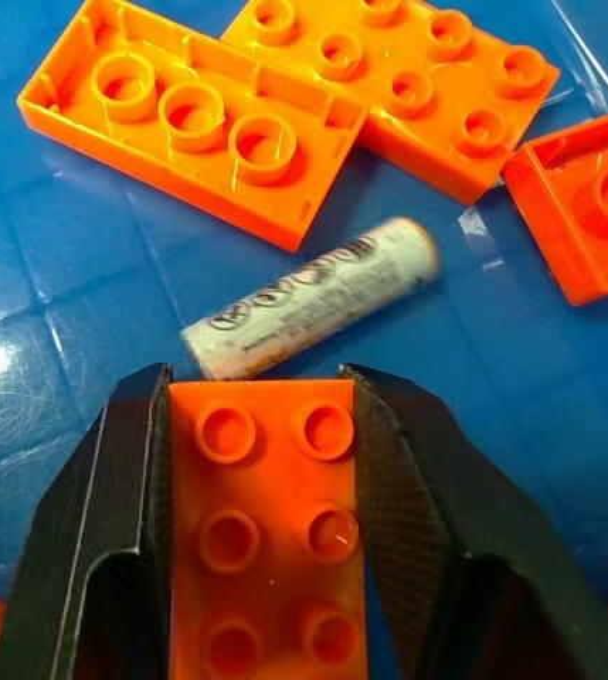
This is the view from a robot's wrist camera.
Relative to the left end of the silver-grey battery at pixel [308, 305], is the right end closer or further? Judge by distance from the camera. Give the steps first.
Ends: right [430, 237]; left [198, 368]
Axis, left to right (right, down, forward): x=0.83, y=-0.49, z=0.26
Result: Further.

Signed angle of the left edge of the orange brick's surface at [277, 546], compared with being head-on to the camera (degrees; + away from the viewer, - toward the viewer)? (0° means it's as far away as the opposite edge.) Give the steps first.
Normal (right, down, forward): x=0.20, y=-0.20, z=-0.96
Result: -9

